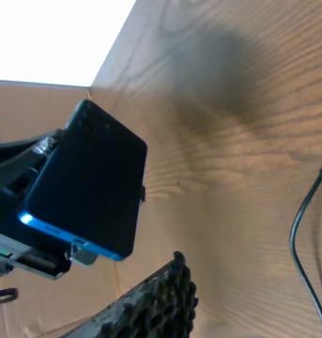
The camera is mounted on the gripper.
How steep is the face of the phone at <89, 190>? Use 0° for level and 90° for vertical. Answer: 59 degrees
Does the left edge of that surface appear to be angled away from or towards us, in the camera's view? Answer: Towards
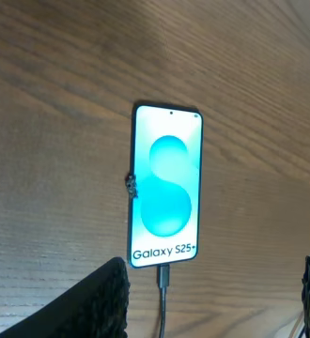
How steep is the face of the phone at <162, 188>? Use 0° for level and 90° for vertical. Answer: 2 degrees
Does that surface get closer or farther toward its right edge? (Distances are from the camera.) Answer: Farther
